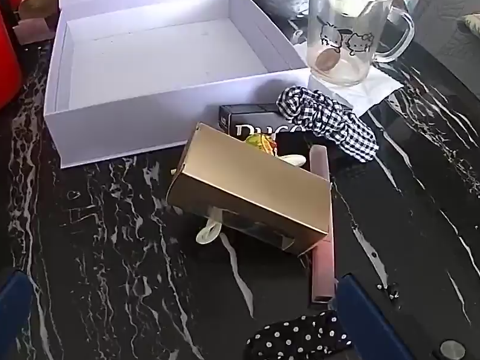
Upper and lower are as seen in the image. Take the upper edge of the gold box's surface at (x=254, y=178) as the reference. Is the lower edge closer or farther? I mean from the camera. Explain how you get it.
Normal (right, down, forward): [0.40, -0.53, -0.75]
Result: closer
